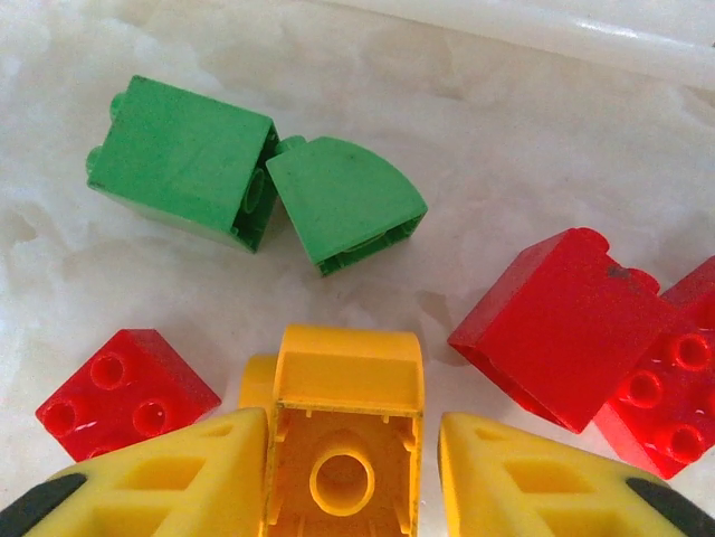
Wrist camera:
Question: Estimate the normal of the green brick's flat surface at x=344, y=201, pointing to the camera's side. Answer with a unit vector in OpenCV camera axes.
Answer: [0.03, -0.14, -0.99]

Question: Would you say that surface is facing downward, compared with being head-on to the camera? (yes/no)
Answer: No

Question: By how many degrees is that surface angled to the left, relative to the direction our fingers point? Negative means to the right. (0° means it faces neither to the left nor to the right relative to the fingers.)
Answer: -1

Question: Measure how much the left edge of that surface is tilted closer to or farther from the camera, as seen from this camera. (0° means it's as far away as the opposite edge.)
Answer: 0 deg

